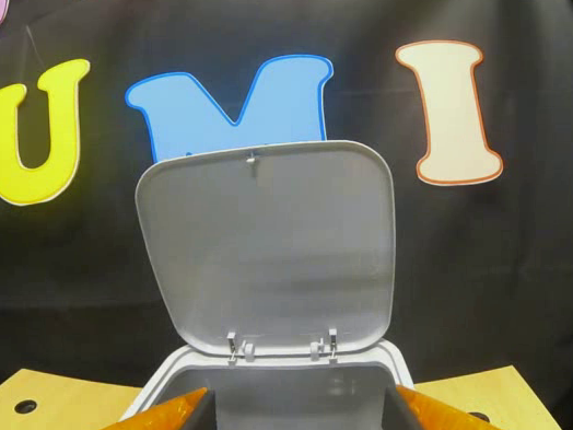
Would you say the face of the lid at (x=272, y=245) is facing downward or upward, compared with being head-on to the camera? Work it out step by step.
Normal (right, down, forward): x=-0.08, y=0.24, z=-0.97
Result: down
